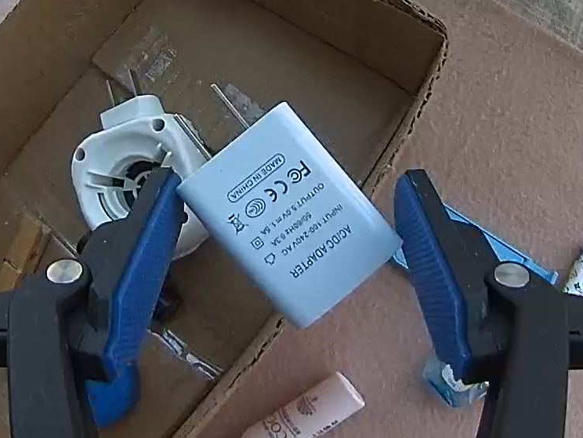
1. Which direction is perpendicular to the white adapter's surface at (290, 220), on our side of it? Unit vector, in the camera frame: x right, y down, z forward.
[0.03, 0.05, -1.00]
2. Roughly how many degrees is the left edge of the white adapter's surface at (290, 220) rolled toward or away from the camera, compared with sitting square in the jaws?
Toward by 1°.
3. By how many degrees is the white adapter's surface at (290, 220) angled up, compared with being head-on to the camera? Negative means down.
-3
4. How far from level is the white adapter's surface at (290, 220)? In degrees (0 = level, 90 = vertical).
11°.
